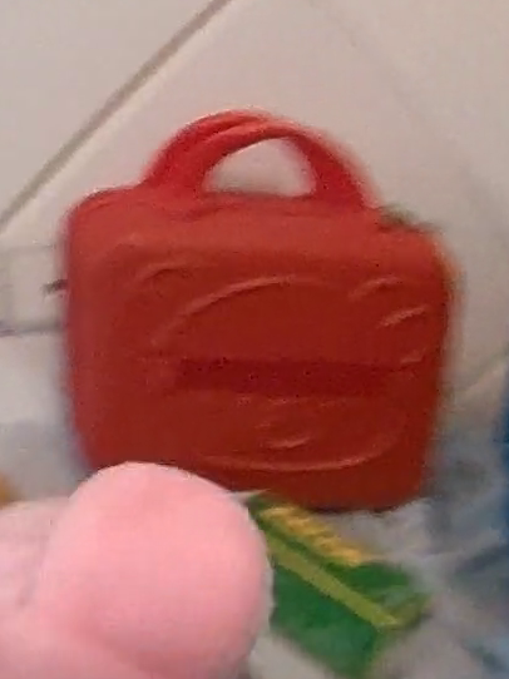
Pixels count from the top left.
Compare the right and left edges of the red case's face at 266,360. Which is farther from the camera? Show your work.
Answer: Normal (right, down, forward): [0.21, 0.33, -0.92]
Result: Right.
